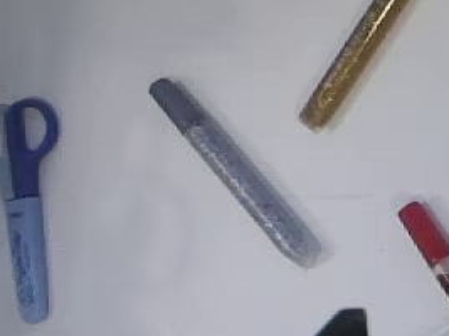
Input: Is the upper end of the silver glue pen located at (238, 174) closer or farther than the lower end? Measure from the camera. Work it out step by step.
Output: Ends: upper (157, 80); lower (315, 263)
Axis, lower to upper (right, down, forward): (-0.57, -0.71, 0.41)
Result: farther
